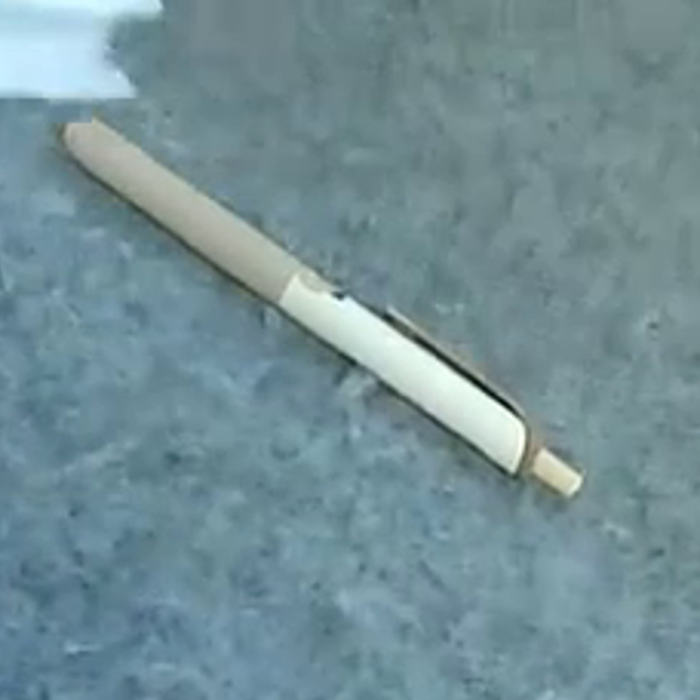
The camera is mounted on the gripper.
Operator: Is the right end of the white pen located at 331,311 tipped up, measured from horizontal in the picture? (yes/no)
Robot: no
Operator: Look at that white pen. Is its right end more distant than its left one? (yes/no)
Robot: no
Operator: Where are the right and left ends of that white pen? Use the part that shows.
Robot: 582,484 and 65,126
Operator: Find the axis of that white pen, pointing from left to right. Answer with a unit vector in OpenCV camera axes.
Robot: [0.82, 0.55, -0.18]
